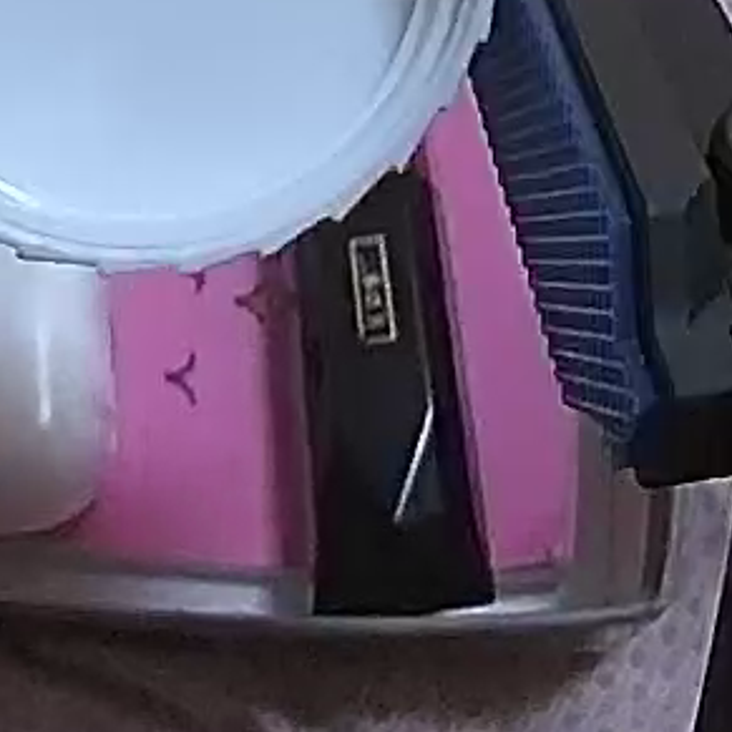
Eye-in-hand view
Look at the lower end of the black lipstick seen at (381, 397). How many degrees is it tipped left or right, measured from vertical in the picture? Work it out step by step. Ends: lower (402, 619); upper (357, 173)
Result: Right by 6 deg.
